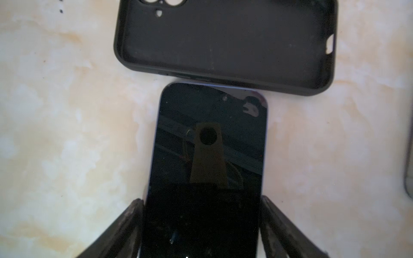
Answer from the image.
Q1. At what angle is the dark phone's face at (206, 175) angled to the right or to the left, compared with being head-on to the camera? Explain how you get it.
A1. Normal (right, down, forward): (0.05, -0.09, -0.99)
Result: Right by 3°.

